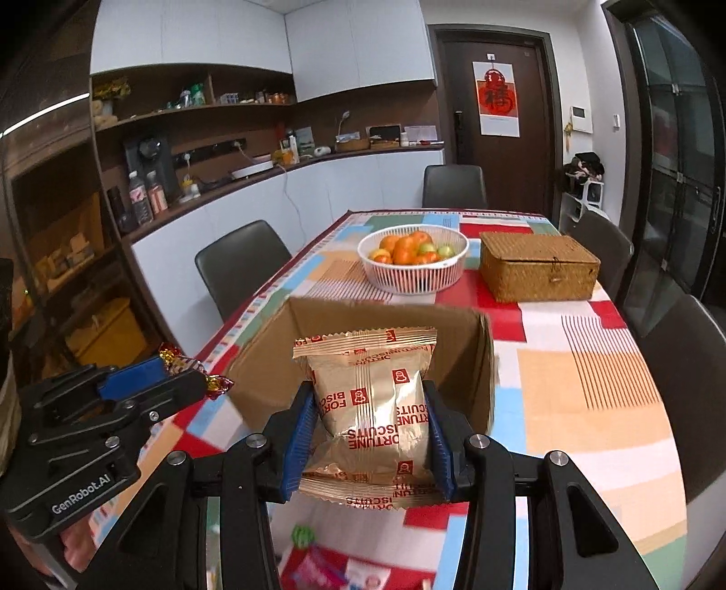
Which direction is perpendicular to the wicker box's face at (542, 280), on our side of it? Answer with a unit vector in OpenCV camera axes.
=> [-0.14, 0.50, -0.85]
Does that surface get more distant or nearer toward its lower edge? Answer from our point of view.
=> more distant
